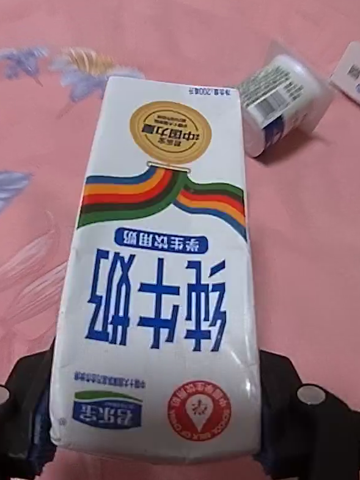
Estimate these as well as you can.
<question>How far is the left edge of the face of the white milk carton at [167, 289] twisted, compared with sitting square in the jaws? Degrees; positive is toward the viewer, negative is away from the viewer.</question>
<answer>3</answer>
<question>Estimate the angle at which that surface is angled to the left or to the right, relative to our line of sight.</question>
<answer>To the right by 6 degrees</answer>
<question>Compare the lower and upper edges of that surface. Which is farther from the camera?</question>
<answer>The upper edge</answer>
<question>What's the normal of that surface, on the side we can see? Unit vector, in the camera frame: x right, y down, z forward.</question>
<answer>(0.12, -0.48, -0.87)</answer>
